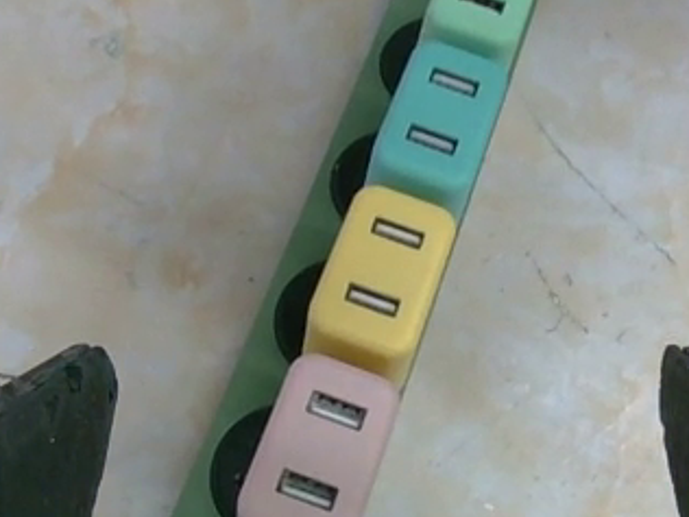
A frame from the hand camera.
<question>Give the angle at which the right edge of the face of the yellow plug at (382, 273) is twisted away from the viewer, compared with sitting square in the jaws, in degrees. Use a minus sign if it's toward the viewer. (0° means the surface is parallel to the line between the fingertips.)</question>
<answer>5</answer>
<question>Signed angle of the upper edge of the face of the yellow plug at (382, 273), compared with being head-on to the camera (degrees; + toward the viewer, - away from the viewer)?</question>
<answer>-22</answer>
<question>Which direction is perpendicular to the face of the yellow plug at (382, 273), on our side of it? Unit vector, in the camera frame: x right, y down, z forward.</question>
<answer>[0.04, -0.39, -0.92]</answer>
